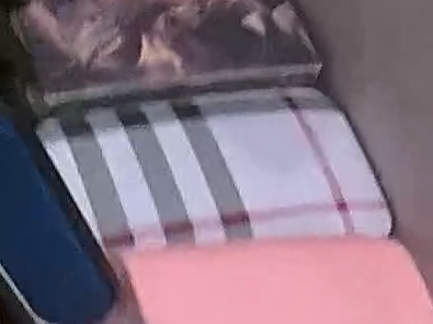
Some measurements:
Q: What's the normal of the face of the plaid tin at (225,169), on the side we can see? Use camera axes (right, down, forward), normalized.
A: x=0.21, y=-0.57, z=-0.79
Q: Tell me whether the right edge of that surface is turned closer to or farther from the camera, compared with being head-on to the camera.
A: Farther
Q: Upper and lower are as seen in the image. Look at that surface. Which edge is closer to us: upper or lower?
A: Lower
